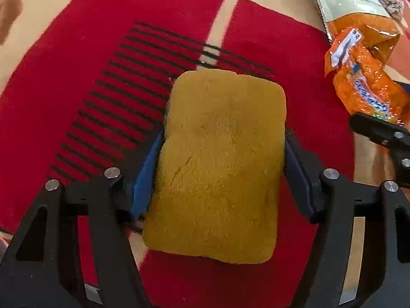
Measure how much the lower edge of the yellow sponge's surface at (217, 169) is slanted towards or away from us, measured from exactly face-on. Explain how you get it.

Normal (right, down, forward): (0.03, -0.14, -0.99)
Result: 4° towards

